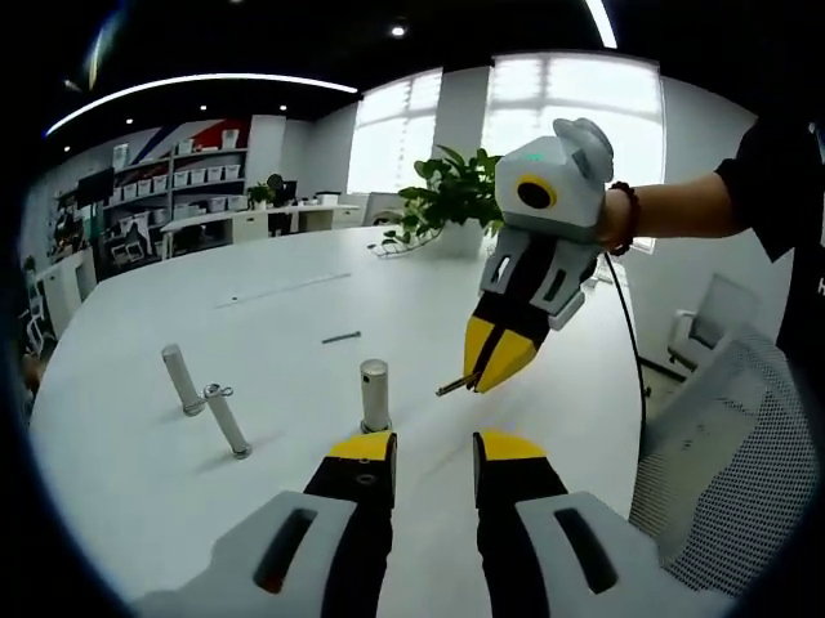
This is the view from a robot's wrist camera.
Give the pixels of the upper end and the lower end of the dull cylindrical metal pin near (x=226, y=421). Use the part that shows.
(x=211, y=384) and (x=245, y=457)
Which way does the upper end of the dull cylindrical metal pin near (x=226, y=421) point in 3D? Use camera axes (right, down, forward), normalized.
x=0.07, y=-0.92, z=-0.38
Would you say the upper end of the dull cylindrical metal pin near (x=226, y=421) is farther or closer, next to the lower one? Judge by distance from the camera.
Closer.
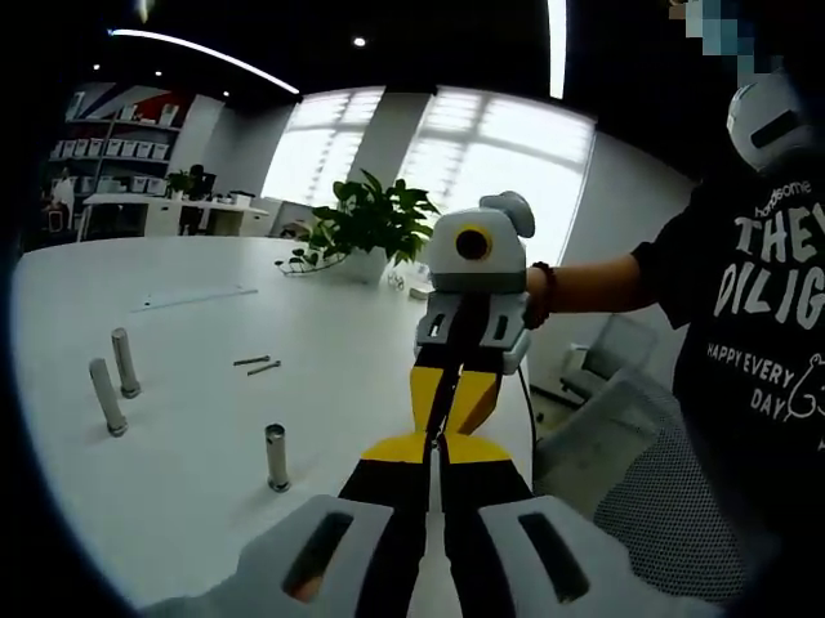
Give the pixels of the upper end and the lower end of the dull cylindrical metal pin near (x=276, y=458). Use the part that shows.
(x=274, y=423) and (x=279, y=492)
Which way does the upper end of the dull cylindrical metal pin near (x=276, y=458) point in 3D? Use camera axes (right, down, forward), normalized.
x=0.28, y=-0.93, z=-0.24
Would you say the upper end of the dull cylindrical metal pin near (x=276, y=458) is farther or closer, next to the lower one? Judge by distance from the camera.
Closer.
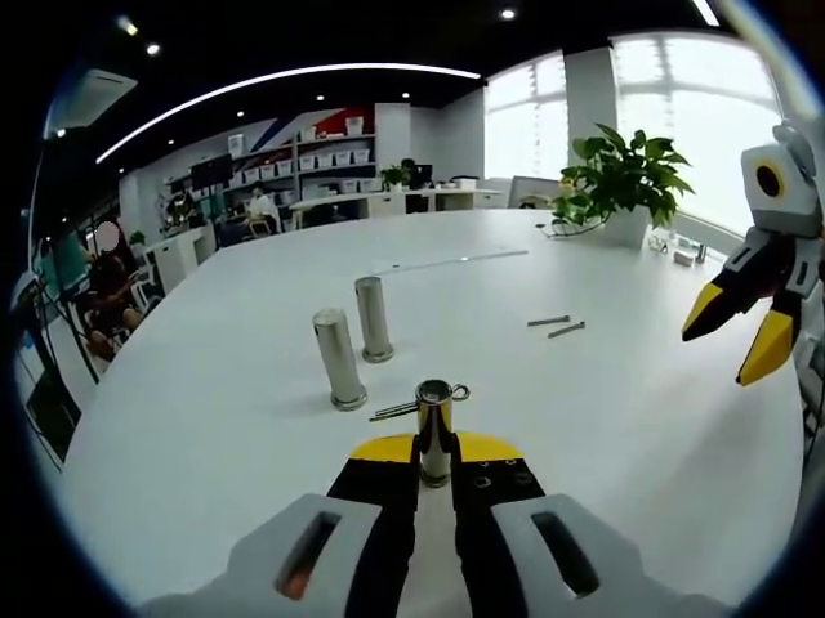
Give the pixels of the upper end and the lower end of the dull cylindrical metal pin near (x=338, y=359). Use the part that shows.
(x=327, y=308) and (x=352, y=409)
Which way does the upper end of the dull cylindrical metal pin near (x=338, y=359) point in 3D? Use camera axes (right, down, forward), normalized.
x=-0.04, y=-0.90, z=-0.44
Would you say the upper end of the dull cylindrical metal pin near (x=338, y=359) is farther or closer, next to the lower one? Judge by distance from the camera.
Closer.
